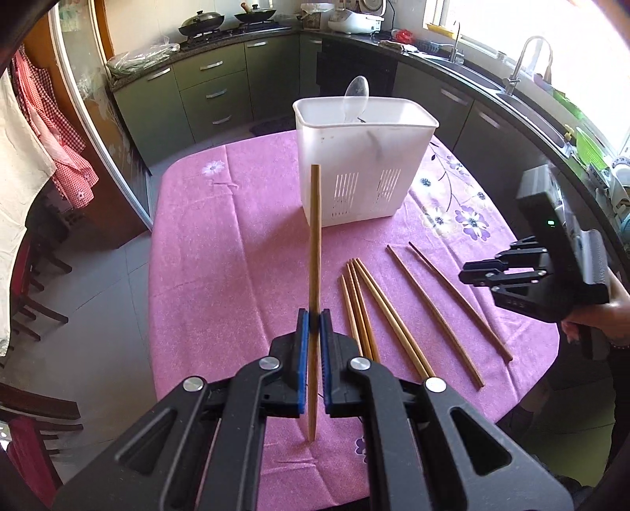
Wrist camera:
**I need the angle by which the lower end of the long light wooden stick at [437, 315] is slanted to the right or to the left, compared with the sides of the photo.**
34 deg to the right.

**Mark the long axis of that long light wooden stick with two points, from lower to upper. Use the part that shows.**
[482, 387] and [387, 245]

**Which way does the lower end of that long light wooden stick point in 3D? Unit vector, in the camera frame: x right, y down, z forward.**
[0.49, 0.76, -0.42]

